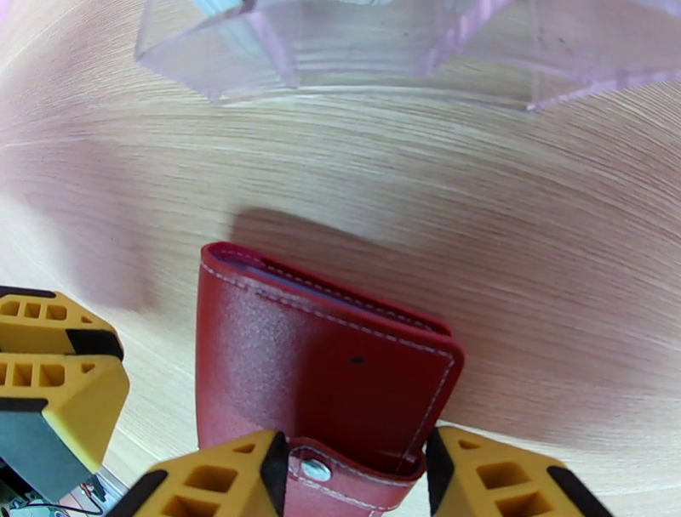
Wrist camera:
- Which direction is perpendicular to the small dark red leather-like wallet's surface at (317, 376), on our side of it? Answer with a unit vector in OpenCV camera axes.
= (-0.30, 0.21, -0.93)
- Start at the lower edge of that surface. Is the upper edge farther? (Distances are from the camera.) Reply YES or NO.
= NO
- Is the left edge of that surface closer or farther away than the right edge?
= farther away
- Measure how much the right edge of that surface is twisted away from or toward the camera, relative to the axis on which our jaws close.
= toward by 16 degrees
